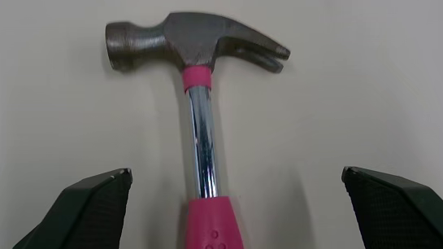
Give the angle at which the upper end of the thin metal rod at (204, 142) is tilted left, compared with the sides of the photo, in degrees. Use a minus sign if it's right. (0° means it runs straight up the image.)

4

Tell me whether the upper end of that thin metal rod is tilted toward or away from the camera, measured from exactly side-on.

Away from the camera

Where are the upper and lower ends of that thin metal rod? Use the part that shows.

(199, 86) and (208, 197)

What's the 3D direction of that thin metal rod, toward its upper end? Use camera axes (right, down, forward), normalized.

x=-0.09, y=-0.95, z=0.29

